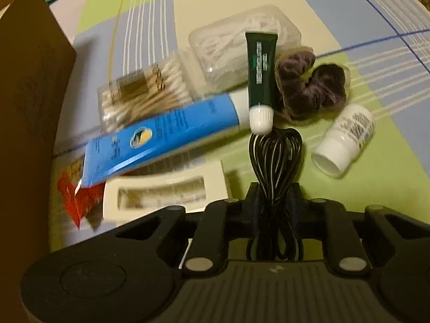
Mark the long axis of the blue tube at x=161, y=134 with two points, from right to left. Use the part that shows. x=250, y=100 and x=75, y=171
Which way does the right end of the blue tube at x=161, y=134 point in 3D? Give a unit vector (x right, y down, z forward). [0.93, -0.37, -0.06]
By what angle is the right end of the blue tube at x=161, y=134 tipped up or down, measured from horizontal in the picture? 22° up
